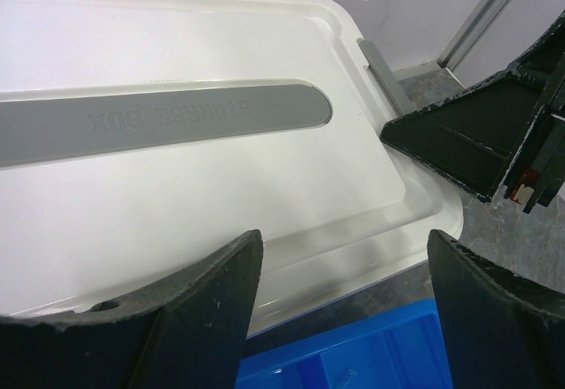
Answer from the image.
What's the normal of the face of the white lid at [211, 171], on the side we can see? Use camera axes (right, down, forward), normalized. [0.21, -0.47, -0.86]
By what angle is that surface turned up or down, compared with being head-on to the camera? Up by 32°
